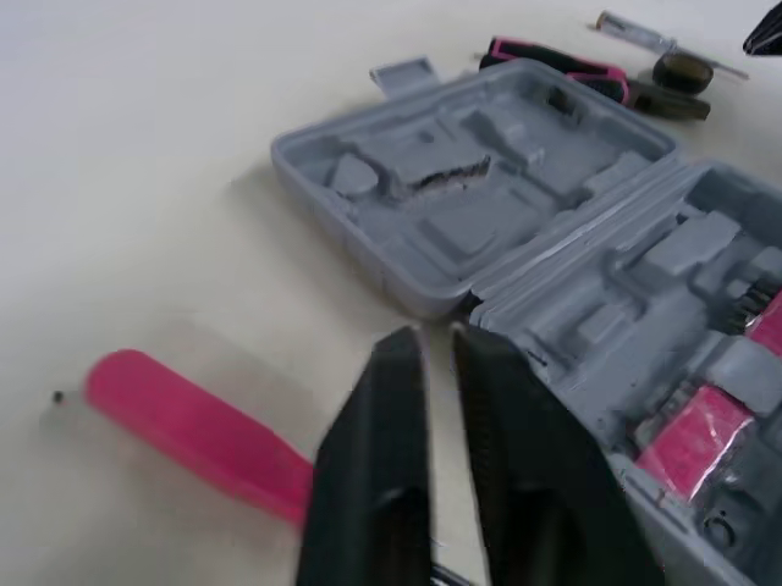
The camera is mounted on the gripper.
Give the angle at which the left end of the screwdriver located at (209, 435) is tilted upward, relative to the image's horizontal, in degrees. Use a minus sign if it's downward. 33
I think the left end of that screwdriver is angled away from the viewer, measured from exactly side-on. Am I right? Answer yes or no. Yes
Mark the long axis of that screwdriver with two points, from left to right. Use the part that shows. (97, 362) and (314, 503)
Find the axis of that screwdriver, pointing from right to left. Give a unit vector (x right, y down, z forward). [-0.87, -0.42, 0.26]
